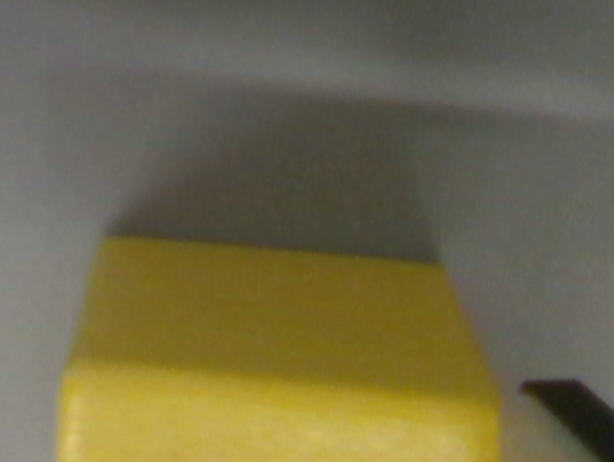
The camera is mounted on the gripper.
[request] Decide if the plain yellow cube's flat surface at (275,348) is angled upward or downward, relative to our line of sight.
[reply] Upward.
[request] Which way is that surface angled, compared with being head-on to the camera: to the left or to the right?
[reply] To the right.
